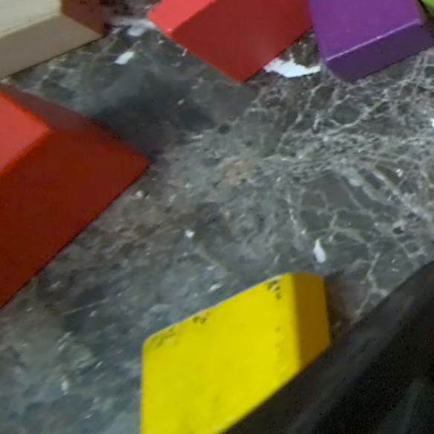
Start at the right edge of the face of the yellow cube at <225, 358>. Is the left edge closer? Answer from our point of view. no
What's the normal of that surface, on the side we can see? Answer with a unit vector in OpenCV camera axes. [-0.57, -0.27, -0.77]
